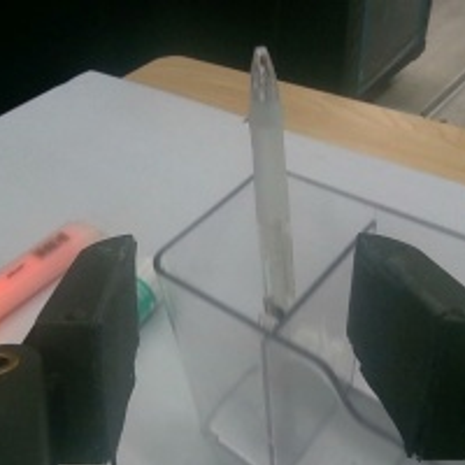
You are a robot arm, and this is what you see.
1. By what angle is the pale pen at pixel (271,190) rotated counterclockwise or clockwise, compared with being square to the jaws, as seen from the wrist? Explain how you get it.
Ends: upper (260,47); lower (281,323)
Axis, lower to upper (right, down, forward): x=-0.10, y=-0.98, z=-0.19
Fingers: x=-0.05, y=-0.22, z=0.97
Result: 7° counterclockwise.
